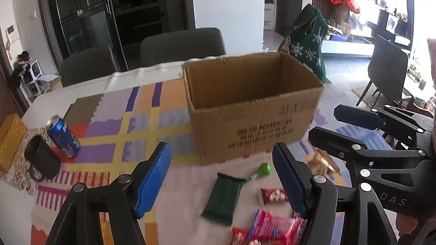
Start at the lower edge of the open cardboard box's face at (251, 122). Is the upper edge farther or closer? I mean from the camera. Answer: Closer.
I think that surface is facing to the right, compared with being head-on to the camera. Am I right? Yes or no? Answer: Yes.
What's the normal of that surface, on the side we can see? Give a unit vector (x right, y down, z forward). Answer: (0.22, 0.72, -0.66)
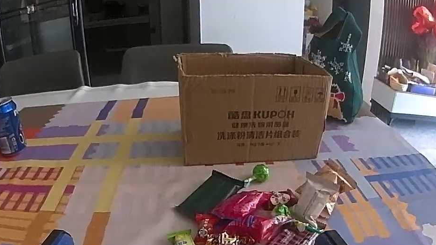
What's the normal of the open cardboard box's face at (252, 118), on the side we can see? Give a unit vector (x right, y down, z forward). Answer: (0.12, 0.45, -0.88)
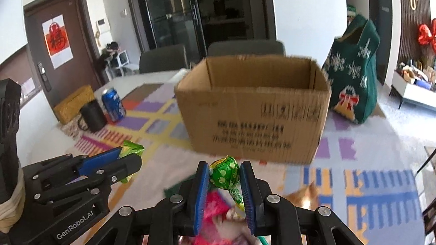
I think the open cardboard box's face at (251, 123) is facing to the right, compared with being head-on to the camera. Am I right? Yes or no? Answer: No.
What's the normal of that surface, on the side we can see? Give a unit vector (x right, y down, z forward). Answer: (-0.32, 0.64, -0.70)
